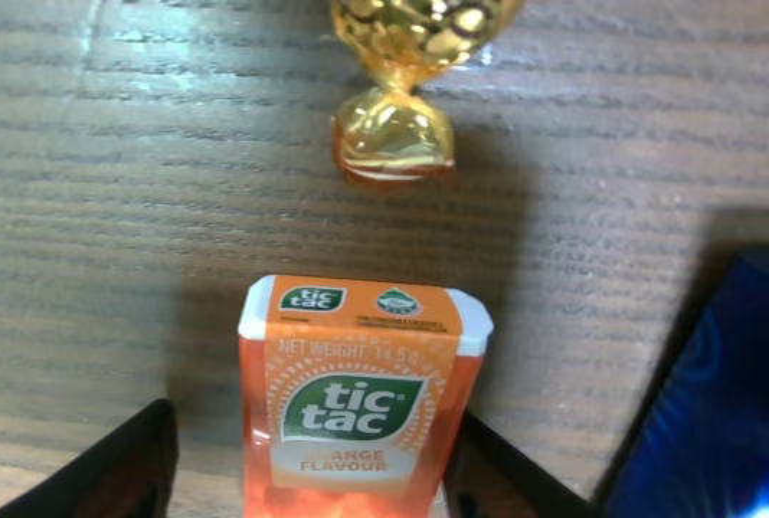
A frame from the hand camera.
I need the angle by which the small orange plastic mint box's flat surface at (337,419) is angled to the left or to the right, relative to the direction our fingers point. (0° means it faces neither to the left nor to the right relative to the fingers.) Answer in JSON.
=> {"direction": "right", "degrees": 1}
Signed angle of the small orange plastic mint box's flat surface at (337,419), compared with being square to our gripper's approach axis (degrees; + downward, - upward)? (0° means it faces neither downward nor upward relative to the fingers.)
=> 2
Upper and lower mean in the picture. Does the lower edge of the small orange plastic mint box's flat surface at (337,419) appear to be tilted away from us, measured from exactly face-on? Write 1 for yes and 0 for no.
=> 1
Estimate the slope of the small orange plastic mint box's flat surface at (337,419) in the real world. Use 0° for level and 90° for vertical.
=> 2 deg
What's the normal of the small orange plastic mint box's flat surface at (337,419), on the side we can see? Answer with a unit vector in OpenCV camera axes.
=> x=0.11, y=0.47, z=-0.87
